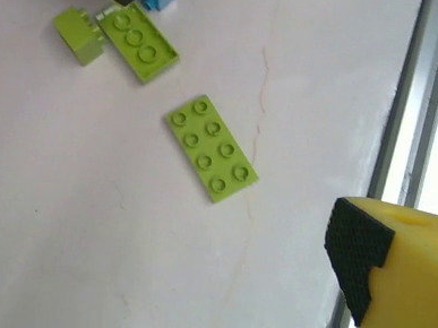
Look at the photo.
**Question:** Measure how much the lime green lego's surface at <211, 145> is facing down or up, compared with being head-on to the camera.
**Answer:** 10° up

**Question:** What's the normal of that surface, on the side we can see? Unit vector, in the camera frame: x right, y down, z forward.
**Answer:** [0.04, -0.13, -0.99]

